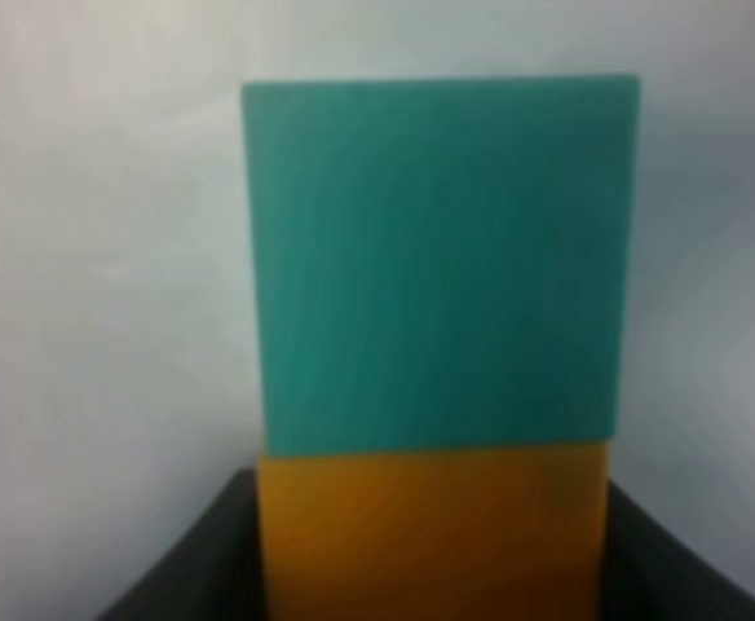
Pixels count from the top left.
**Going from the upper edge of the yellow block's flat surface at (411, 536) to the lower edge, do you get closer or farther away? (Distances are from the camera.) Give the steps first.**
Normal (right, down, forward): (0.10, 0.22, -0.97)
Result: farther away

